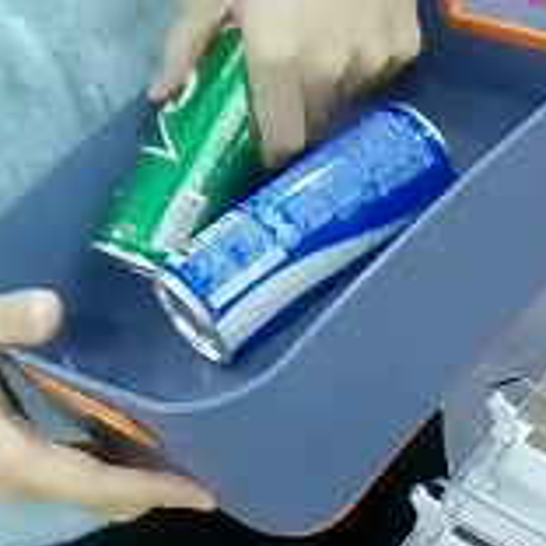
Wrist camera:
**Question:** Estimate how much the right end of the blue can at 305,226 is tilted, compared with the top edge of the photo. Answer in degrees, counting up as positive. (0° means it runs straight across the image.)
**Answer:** 37

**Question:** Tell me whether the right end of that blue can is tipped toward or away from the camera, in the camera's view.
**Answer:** Away from the camera.

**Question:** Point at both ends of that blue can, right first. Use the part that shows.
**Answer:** 436,130 and 177,328

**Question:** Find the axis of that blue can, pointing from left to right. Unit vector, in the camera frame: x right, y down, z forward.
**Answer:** (0.74, -0.60, 0.32)

